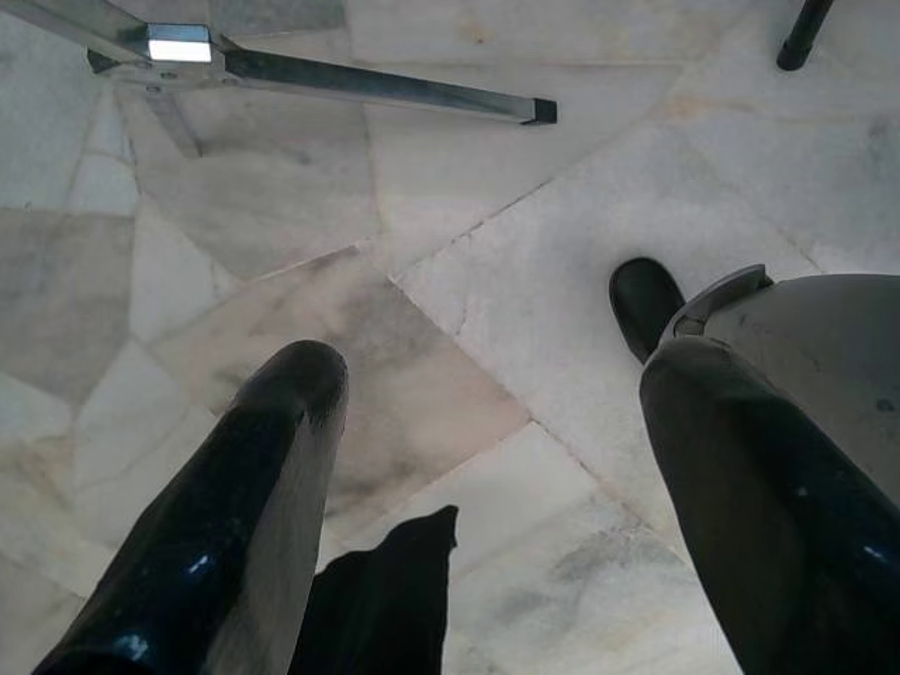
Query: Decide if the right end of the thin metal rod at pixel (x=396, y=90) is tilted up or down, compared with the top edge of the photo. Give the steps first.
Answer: Ends: right (x=555, y=115); left (x=224, y=65)
Result: down
